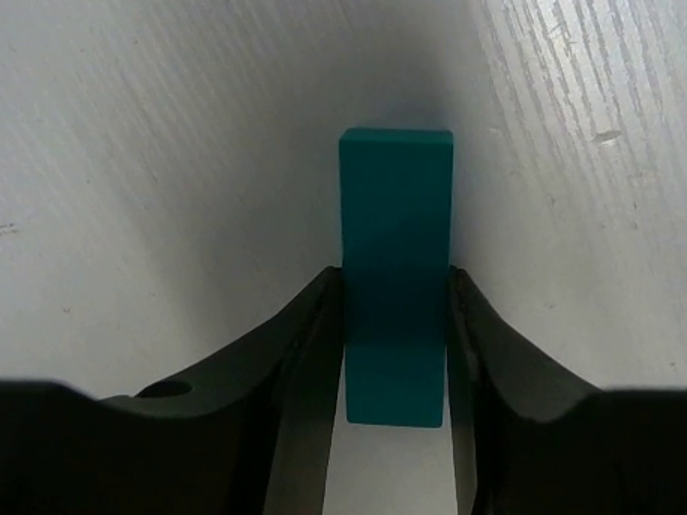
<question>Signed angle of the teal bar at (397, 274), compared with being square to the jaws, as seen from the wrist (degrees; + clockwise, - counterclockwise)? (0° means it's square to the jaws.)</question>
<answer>3</answer>
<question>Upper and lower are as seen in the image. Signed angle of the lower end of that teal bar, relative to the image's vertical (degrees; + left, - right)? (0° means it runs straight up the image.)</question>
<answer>2</answer>
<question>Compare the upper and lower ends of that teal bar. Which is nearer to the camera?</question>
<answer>The upper end.</answer>
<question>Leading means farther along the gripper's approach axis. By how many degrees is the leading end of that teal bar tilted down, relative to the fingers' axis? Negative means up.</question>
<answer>-58</answer>
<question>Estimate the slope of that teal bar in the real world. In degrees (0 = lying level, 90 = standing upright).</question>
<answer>1°.</answer>
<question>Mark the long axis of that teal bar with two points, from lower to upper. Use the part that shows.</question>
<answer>(391, 425) and (402, 130)</answer>
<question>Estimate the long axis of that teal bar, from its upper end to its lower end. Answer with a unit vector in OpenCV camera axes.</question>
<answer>[0.00, 0.92, 0.39]</answer>
